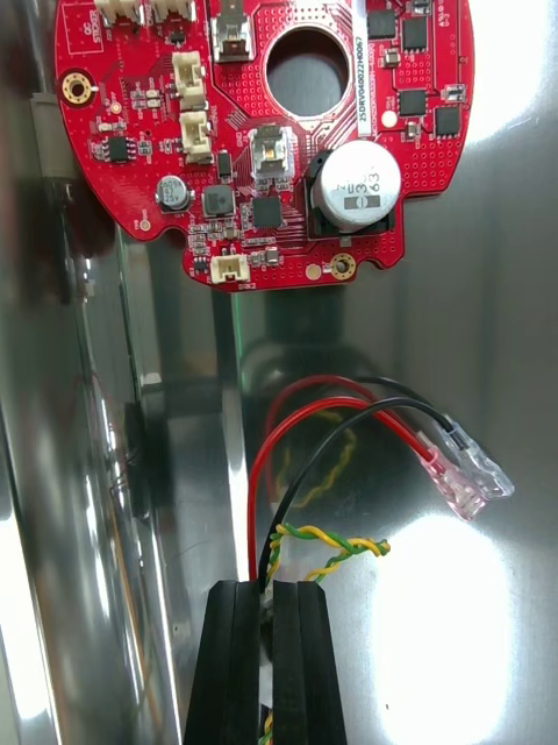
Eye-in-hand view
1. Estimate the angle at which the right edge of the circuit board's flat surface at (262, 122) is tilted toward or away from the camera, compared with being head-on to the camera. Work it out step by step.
Normal (right, down, forward): [0.08, 0.18, -0.98]
Result: away by 3°
